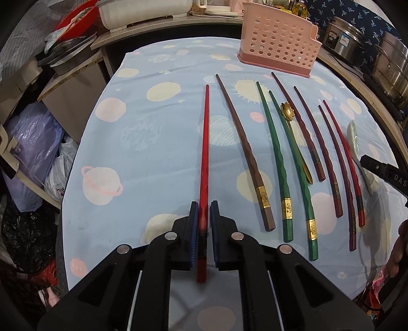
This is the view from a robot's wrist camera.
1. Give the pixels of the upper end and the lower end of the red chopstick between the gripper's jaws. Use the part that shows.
x=207, y=84 and x=201, y=283
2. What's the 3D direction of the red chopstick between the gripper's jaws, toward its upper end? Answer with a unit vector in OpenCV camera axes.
x=0.03, y=-0.83, z=0.56
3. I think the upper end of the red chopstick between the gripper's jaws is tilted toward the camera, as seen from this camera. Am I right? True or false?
false
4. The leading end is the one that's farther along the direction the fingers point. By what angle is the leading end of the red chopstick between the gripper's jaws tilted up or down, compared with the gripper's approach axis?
up by 41 deg
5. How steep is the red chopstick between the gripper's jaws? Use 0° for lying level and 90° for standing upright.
4 deg
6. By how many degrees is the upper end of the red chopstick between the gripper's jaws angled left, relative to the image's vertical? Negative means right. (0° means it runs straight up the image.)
-2
